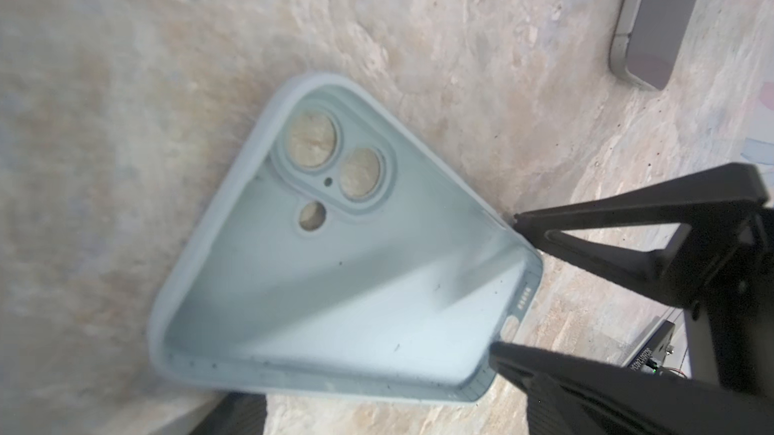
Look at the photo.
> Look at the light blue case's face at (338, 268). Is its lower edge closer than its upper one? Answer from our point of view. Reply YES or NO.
NO
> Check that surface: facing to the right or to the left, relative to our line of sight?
Right.
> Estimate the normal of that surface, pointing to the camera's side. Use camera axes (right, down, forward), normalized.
x=0.57, y=0.30, z=-0.76
